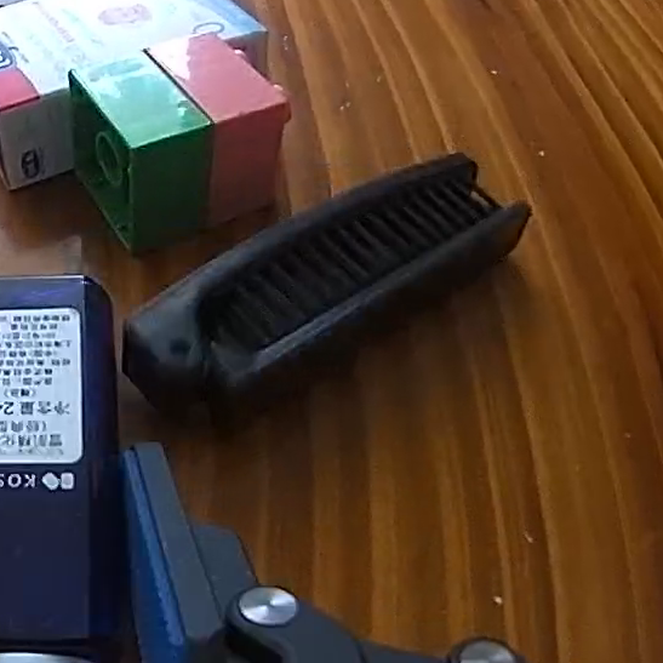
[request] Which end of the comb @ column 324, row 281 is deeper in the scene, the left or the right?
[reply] The right end
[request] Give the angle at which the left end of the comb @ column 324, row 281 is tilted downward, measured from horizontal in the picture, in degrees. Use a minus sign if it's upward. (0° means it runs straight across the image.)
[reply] 28
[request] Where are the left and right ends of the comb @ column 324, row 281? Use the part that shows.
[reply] column 128, row 380 and column 514, row 175
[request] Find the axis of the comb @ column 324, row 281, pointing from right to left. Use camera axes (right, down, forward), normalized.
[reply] [-0.74, 0.41, -0.53]
